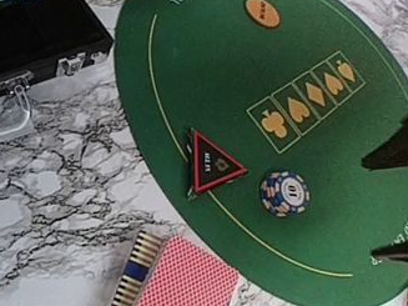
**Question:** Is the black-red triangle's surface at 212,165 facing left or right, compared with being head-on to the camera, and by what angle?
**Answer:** Right by 29°

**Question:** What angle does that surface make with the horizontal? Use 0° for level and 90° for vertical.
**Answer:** 1°

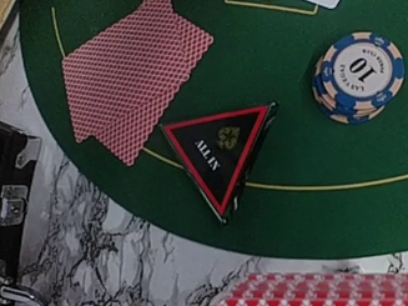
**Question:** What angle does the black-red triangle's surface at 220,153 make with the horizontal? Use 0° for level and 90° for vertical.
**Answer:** 0°

